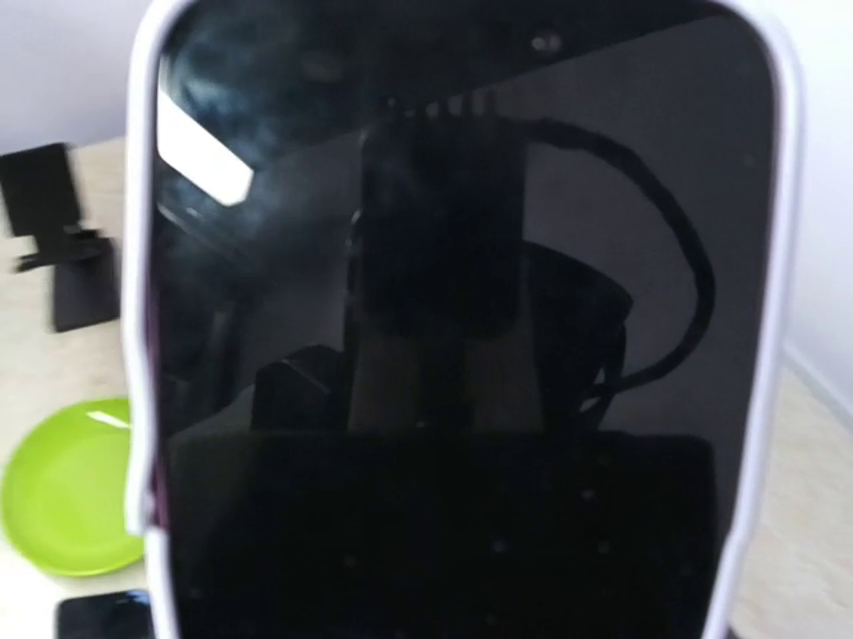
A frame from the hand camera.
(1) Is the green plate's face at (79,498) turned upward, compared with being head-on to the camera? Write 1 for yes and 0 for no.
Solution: 1
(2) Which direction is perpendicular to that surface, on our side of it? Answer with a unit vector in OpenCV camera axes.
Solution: x=0.06, y=-0.69, z=-0.72
